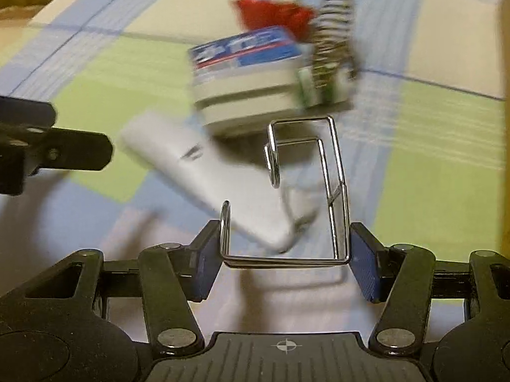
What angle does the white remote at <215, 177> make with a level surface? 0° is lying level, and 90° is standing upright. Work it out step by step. Ends: right <302, 235>; left <131, 115>
Axis, left to right (right, down, forward): x=0.78, y=0.52, z=-0.36
Up: x=-0.12, y=-0.56, z=-0.82
Result: 5 degrees
